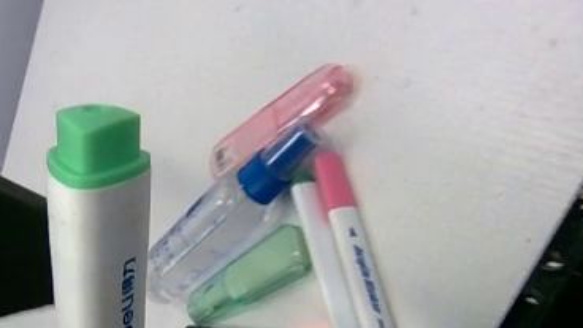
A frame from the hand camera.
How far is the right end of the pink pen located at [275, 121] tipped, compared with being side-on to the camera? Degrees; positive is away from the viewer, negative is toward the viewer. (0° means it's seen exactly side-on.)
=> -31
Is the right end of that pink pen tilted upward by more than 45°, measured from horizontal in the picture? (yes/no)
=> no
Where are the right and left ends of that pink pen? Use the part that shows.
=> [350, 73] and [207, 164]
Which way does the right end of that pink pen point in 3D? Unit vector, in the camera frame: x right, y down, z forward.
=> x=0.77, y=-0.39, z=-0.51
